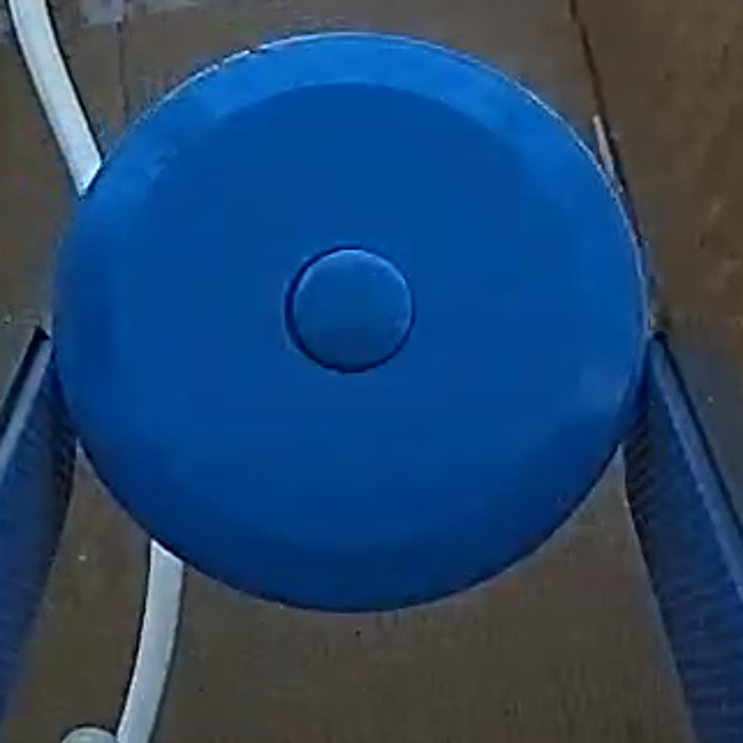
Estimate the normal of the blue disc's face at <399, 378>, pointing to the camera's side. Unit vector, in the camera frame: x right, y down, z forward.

[-0.04, -0.08, -1.00]

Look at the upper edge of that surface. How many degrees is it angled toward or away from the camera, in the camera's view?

4 degrees away from the camera.

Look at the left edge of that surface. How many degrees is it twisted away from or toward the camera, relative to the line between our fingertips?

4 degrees away from the camera.

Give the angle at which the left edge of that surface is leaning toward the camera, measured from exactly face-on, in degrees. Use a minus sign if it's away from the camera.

-1

